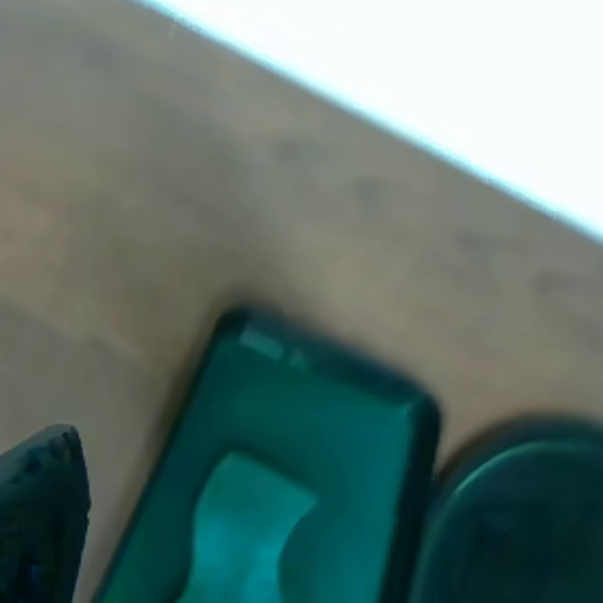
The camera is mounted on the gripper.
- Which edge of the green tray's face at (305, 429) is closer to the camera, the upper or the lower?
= Lower.
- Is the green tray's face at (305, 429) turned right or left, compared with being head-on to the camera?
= Right.
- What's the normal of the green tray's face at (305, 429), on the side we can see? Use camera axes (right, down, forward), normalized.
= x=0.32, y=-0.43, z=-0.84
